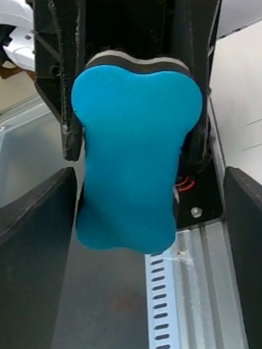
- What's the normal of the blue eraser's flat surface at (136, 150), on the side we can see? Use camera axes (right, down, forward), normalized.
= [0.01, 0.53, -0.85]
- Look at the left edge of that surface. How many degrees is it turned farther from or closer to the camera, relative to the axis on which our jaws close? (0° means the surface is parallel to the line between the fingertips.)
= Closer by 3 degrees.
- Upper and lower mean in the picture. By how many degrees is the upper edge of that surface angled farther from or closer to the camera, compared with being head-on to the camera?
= Closer by 28 degrees.
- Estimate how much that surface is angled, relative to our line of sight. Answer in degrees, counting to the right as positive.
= 1
